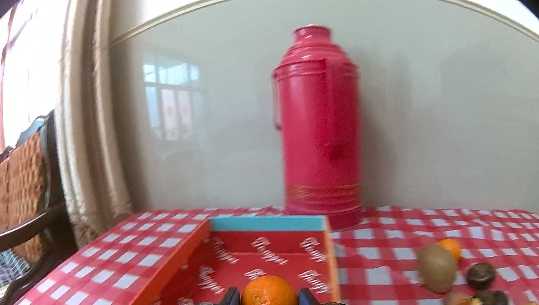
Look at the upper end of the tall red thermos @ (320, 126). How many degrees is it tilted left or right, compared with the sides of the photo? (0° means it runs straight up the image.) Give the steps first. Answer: Ends: upper (309, 25); lower (323, 231)
Result: 4 degrees left
